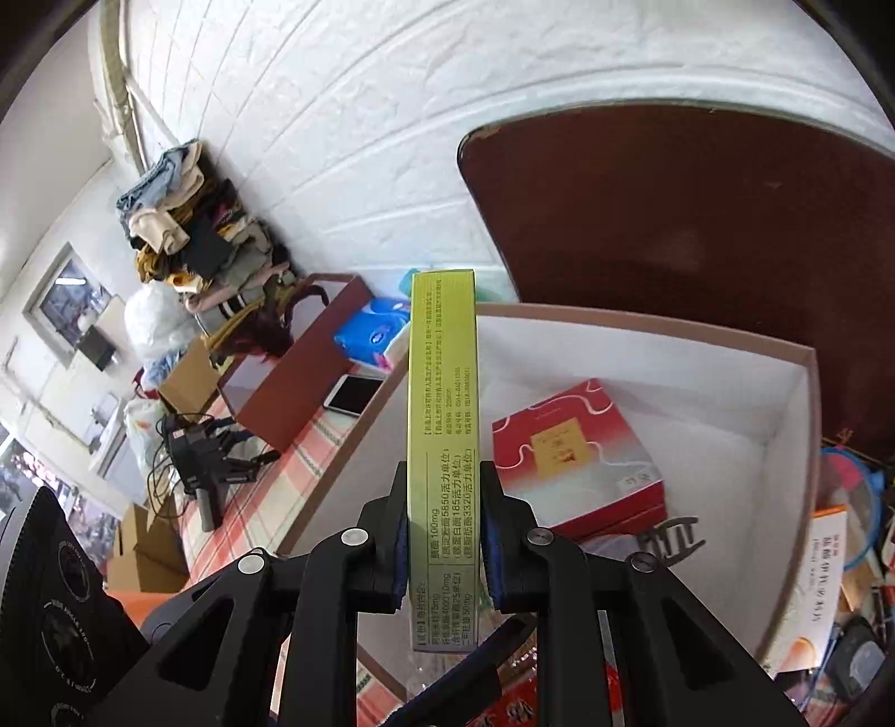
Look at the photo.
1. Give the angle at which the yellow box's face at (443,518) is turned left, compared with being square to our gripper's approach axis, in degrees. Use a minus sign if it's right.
4
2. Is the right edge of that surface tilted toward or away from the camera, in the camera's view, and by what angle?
toward the camera by 4 degrees
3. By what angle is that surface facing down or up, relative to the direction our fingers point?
up by 31 degrees
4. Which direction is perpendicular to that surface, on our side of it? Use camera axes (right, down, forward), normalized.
(-0.05, -0.32, -0.95)
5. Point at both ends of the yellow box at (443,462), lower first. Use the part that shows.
(441,651) and (445,270)
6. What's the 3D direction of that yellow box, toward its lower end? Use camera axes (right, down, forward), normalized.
(-0.01, 0.95, -0.31)
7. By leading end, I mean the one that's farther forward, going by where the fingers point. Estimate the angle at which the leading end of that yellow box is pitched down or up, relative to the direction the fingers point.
up by 60 degrees
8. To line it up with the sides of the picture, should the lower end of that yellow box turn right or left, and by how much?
turn it right by 1 degree
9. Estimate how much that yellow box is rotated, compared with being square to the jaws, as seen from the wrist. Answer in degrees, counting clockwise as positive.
0
